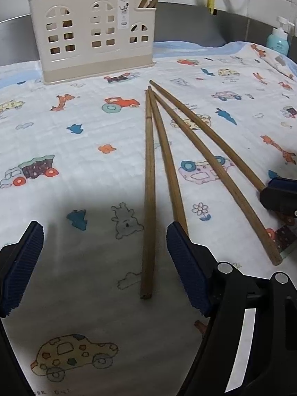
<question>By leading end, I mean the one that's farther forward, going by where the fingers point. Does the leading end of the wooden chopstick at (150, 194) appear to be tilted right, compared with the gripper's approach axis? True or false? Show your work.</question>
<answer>Ends: upper (146, 89); lower (145, 299)
Axis, lower to upper (right, down, forward): (0.01, -0.83, 0.56)
Fingers: (-0.20, -0.39, 0.90)
Result: True.</answer>
